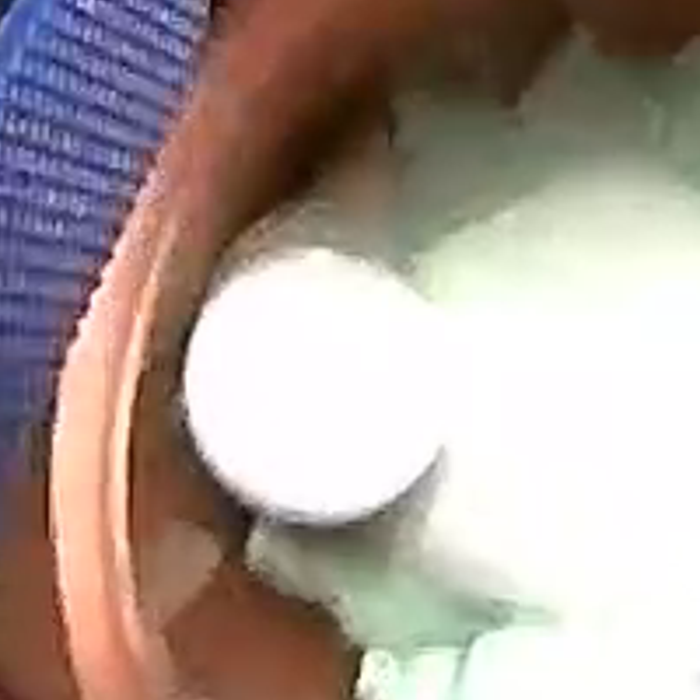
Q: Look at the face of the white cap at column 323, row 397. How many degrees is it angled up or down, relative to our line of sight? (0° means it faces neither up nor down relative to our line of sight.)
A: 10° down
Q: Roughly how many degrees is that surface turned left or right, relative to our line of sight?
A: 2° right
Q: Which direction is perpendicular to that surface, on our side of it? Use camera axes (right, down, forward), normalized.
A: x=0.05, y=0.16, z=-0.99
